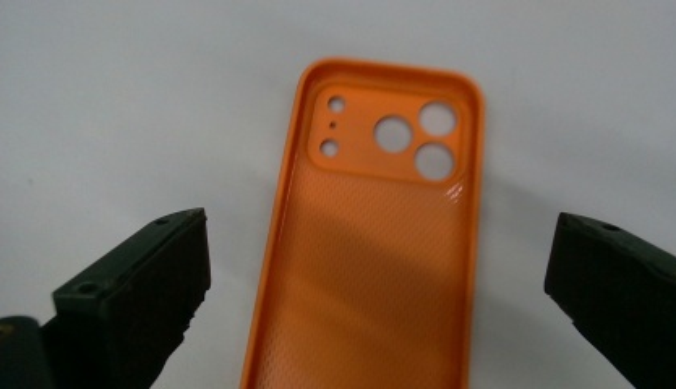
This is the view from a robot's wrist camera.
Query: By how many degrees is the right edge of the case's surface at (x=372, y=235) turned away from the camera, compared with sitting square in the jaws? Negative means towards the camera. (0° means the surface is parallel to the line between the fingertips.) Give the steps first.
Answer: Normal (right, down, forward): [-0.05, -0.23, -0.97]
Line between the fingertips: [1.00, 0.01, 0.00]
Result: -2
